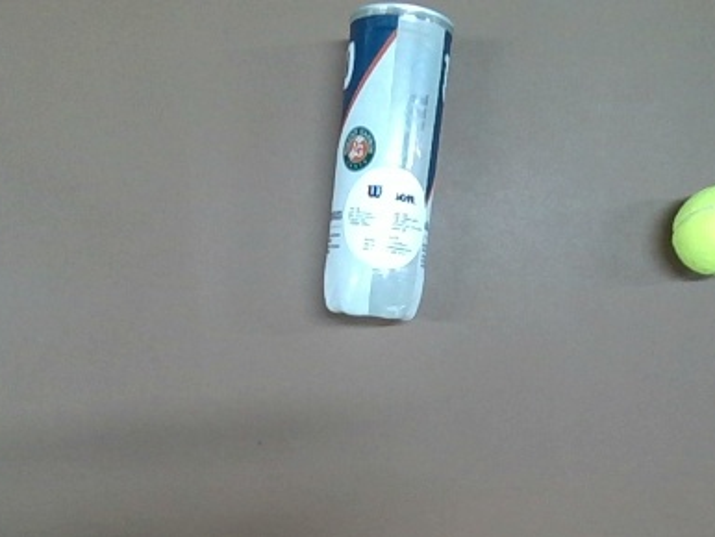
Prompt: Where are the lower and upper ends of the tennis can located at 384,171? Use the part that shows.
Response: 366,318 and 404,3

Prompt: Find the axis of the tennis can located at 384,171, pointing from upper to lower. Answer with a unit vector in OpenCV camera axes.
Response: x=-0.12, y=0.99, z=0.03

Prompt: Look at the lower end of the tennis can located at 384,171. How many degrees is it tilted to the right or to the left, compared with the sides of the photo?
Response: 7° left.

